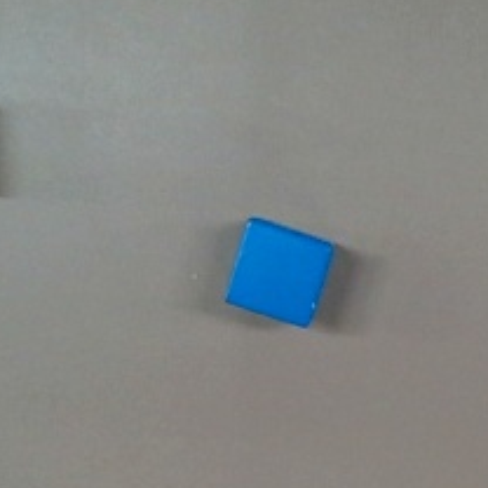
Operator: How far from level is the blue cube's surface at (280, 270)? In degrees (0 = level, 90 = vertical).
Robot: 2 degrees
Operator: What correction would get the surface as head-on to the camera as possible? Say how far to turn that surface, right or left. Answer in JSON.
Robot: {"turn": "right", "degrees": 7}
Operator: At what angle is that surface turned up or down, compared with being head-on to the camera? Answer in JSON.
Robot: {"direction": "down", "degrees": 1}
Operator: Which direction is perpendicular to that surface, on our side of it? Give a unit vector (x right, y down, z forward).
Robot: [-0.17, -0.01, -0.99]
